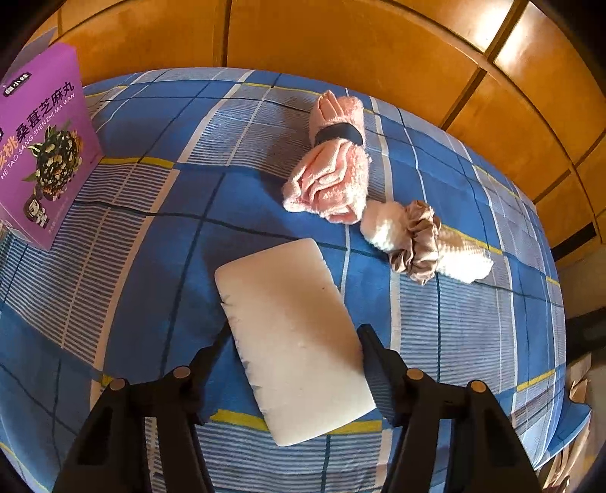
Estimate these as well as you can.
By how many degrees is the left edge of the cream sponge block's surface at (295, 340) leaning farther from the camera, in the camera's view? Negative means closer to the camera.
-4
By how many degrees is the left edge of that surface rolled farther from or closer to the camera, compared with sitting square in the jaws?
4 deg closer
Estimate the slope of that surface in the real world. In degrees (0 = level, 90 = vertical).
8 deg
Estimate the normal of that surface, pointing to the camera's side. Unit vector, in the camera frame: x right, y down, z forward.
(0.10, -0.40, -0.91)
